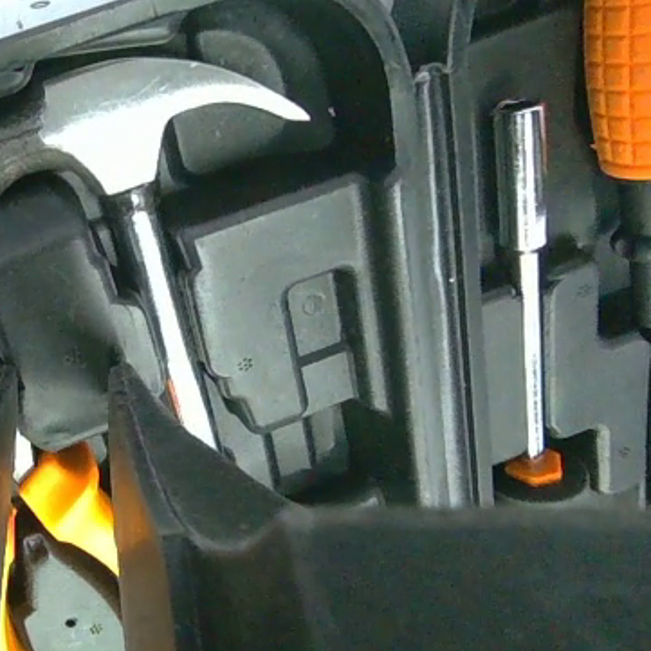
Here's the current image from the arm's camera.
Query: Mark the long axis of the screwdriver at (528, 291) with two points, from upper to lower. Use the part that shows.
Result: (515, 100) and (540, 485)
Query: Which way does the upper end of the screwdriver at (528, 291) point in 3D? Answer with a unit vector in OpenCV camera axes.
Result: (-0.15, -0.85, -0.50)
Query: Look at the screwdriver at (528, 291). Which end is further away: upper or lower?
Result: Lower.
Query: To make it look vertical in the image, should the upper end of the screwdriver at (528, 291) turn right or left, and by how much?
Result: Turn it 4° right.
